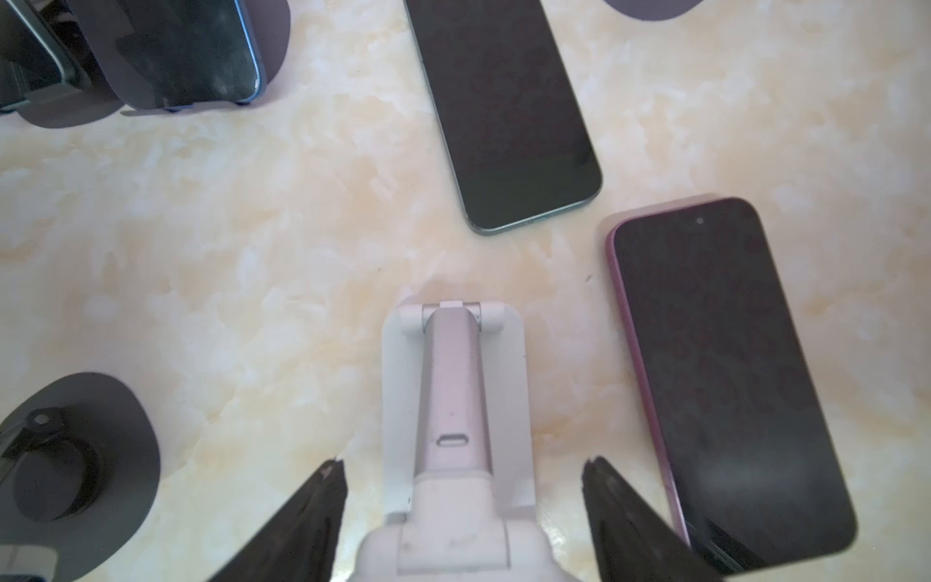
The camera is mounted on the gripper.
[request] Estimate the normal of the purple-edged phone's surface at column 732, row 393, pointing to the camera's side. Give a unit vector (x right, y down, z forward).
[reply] x=-0.03, y=-0.14, z=-0.99
